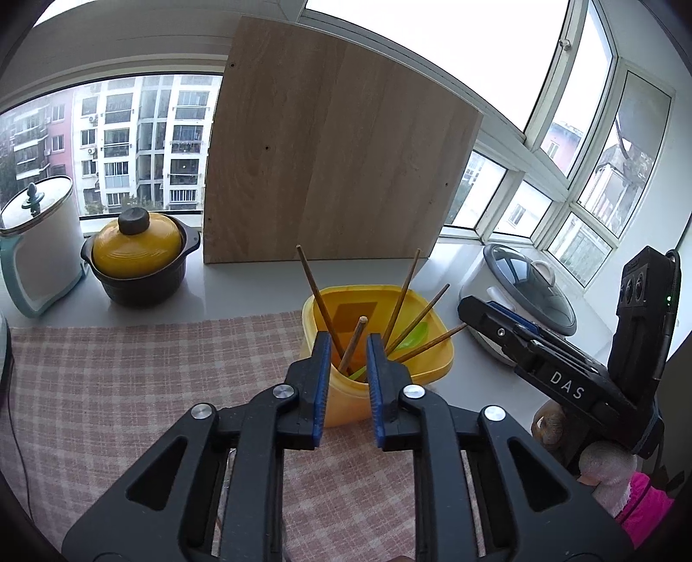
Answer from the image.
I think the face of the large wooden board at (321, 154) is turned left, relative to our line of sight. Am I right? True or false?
False.

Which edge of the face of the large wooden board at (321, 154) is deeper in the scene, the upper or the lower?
Lower.

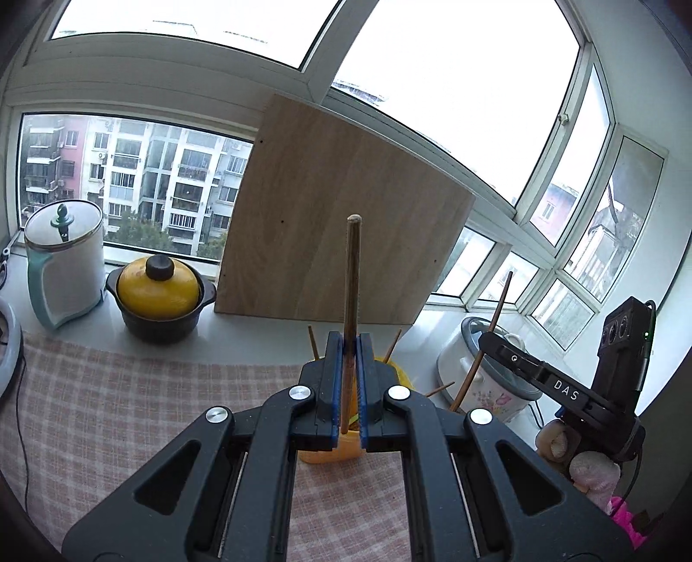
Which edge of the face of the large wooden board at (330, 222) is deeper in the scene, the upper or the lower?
Lower.

